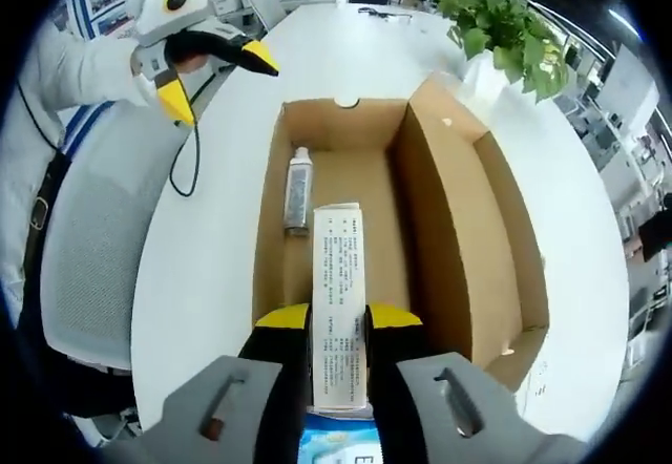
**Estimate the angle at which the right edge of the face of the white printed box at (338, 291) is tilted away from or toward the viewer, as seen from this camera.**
2° away

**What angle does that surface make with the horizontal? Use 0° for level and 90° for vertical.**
3°

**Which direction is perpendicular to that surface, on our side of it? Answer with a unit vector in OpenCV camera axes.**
x=0.02, y=-0.33, z=-0.94

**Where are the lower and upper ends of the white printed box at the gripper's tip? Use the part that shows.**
(338, 411) and (341, 204)

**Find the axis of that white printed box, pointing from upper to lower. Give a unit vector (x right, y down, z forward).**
x=-0.02, y=0.95, z=-0.32

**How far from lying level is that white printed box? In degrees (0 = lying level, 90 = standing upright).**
3°

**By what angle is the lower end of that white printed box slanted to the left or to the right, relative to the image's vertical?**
1° left

